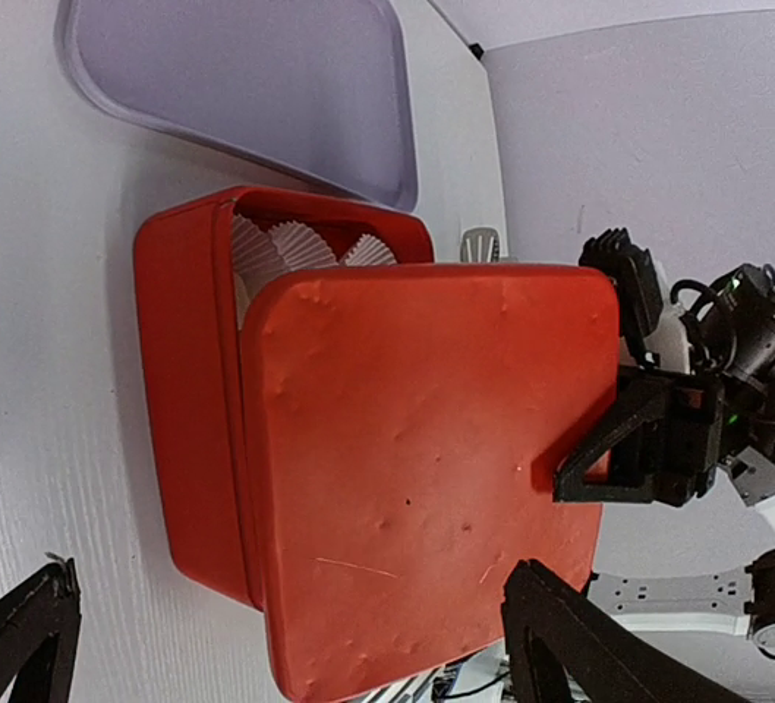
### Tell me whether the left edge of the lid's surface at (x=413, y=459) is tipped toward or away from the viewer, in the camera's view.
Toward

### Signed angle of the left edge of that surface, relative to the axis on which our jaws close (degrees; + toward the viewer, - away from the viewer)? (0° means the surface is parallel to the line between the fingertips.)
18

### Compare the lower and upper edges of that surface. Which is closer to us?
Upper

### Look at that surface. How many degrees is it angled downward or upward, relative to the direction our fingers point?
Up by 21 degrees

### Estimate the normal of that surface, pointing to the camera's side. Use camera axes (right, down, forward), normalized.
x=0.48, y=0.09, z=-0.88

